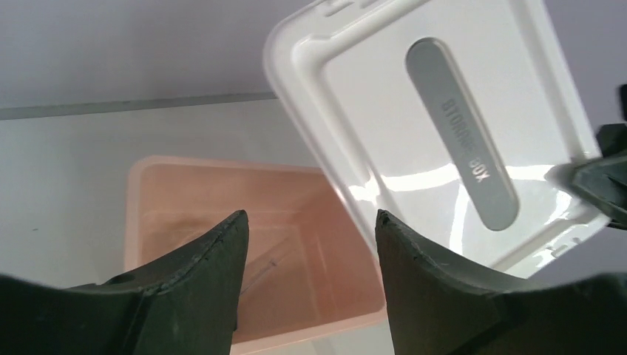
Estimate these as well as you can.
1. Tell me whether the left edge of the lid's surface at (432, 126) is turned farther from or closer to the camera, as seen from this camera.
closer
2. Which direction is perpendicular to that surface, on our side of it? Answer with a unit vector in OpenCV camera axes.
[0.16, 0.14, -0.98]
